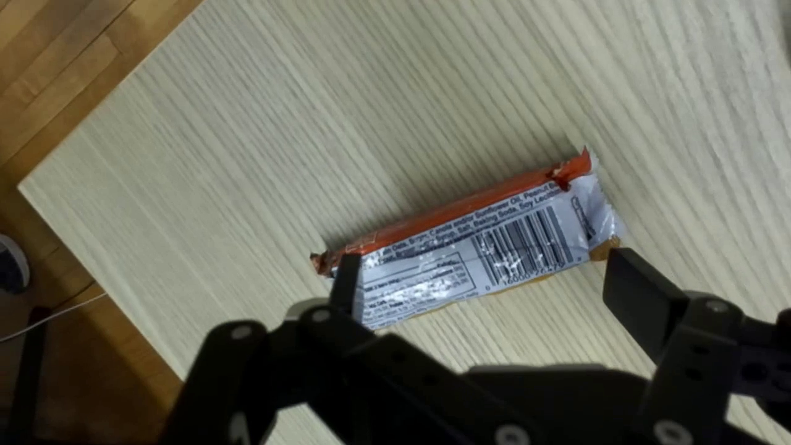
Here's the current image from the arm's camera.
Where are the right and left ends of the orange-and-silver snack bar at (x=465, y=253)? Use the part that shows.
(x=613, y=195) and (x=328, y=307)
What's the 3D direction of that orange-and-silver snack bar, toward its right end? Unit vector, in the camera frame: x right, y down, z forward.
[0.88, -0.38, -0.27]
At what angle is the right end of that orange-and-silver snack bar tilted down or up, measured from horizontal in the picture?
21 deg up
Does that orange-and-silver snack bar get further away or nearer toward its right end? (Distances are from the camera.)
nearer
